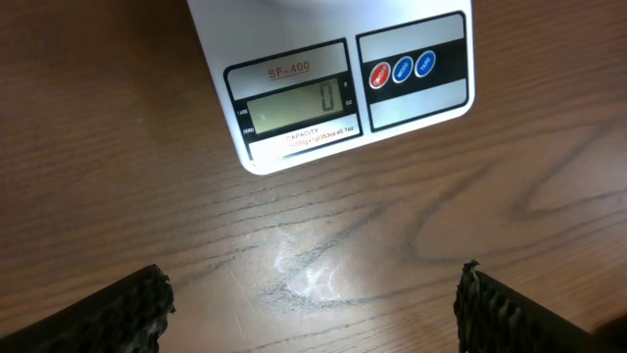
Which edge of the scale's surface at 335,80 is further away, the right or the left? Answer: right
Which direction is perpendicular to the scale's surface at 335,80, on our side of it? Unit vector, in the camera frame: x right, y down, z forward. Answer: [0.22, 0.31, -0.92]
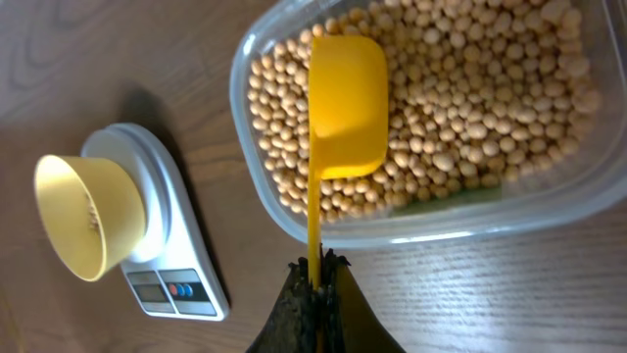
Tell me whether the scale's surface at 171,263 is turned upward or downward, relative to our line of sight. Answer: down
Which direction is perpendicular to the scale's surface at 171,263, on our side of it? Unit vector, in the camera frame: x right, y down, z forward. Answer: [-0.46, 0.34, -0.82]
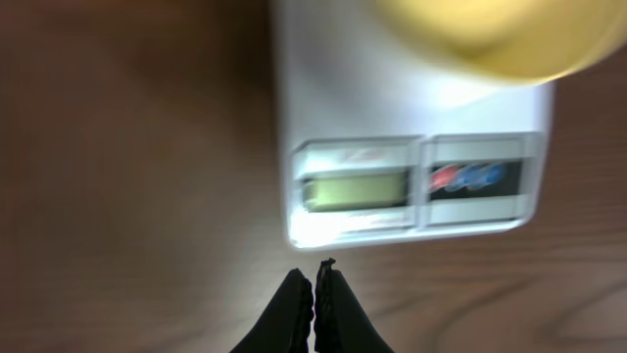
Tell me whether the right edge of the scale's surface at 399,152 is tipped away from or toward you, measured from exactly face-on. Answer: away
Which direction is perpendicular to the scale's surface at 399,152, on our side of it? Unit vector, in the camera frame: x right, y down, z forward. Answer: [0.13, 0.25, -0.96]
